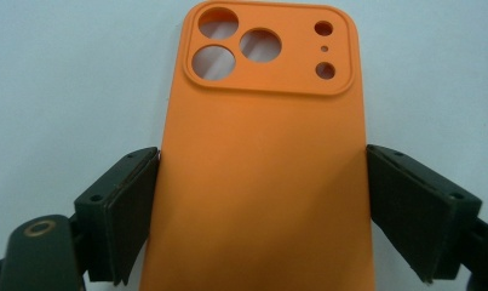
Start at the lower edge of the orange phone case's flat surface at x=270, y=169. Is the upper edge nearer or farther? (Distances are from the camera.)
farther
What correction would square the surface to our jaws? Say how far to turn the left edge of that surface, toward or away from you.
turn it 1 degree toward me
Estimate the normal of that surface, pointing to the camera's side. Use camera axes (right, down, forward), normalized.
[0.02, -0.27, -0.96]
